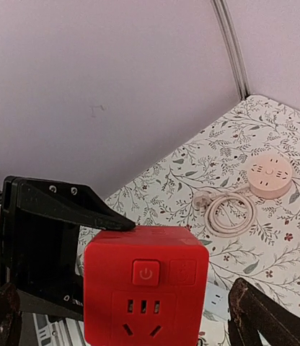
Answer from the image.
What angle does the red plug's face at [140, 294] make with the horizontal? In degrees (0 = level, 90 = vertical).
48°
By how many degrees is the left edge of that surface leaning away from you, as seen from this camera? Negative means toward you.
0
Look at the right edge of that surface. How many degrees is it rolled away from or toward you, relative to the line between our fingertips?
toward by 4°
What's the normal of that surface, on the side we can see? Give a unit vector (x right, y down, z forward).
x=0.04, y=-0.06, z=-1.00
